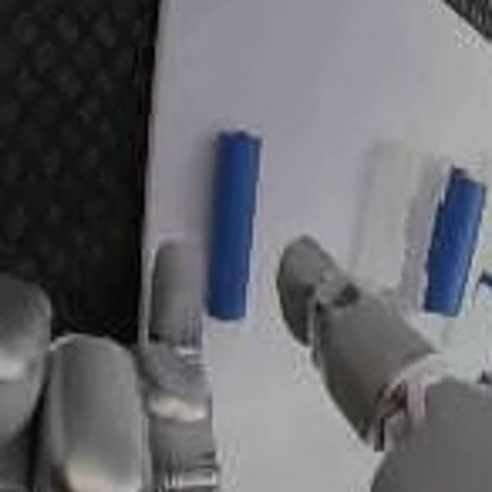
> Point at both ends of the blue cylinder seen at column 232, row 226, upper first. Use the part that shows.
column 241, row 132 and column 225, row 319
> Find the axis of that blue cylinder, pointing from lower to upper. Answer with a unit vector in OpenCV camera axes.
[0.11, -0.97, -0.21]
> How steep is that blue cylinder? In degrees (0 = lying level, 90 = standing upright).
1°
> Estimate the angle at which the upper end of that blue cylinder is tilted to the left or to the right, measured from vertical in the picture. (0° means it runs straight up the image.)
5° to the right
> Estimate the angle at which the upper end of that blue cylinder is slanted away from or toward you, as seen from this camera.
11° toward me
